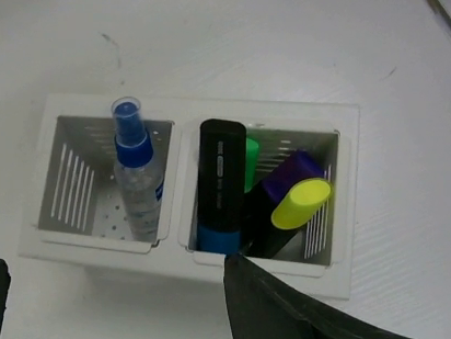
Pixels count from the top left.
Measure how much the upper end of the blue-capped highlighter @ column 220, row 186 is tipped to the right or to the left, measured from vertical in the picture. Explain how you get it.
Ends: upper column 221, row 119; lower column 218, row 253
Result: Right by 1 degree.
